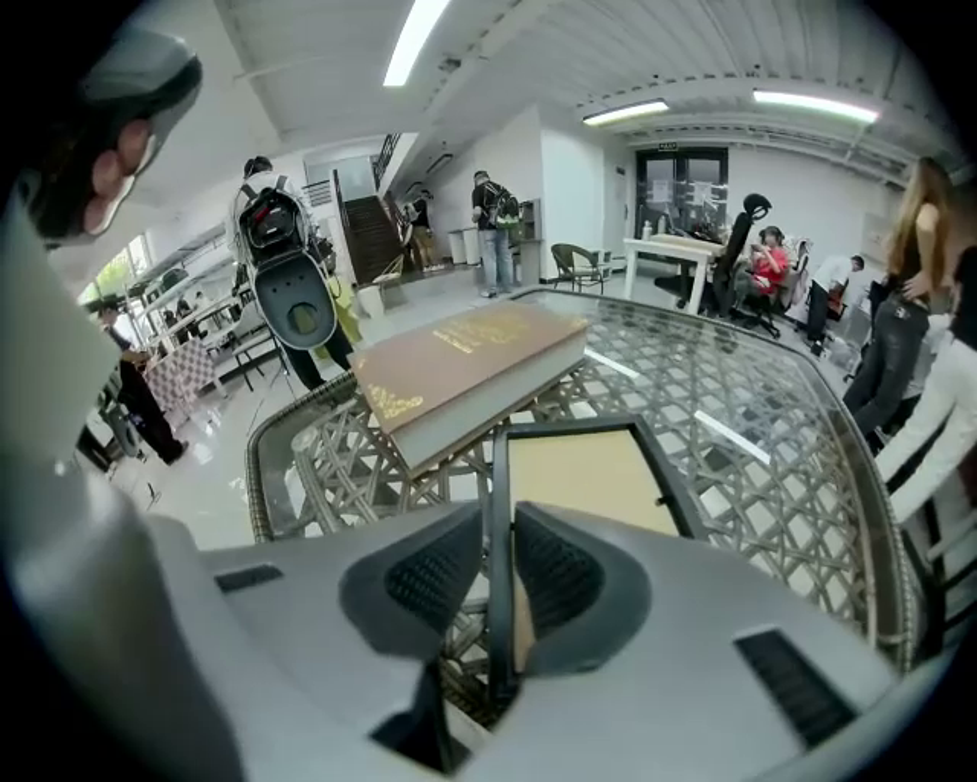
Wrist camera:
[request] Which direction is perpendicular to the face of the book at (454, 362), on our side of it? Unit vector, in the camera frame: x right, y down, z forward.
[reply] (-0.12, -0.79, -0.60)
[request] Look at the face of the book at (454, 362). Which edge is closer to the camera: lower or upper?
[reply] Lower
